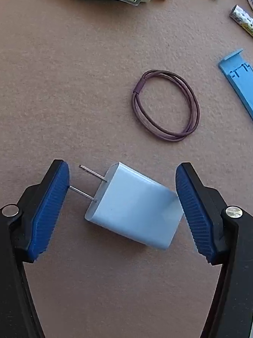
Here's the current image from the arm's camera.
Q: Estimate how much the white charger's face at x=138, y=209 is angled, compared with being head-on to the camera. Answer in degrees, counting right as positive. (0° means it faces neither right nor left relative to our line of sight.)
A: 19
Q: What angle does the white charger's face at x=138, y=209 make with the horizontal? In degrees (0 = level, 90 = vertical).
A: 2 deg
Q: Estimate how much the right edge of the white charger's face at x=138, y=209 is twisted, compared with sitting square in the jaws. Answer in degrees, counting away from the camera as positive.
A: 14
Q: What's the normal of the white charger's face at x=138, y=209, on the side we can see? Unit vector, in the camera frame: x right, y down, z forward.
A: [0.27, -0.06, -0.96]
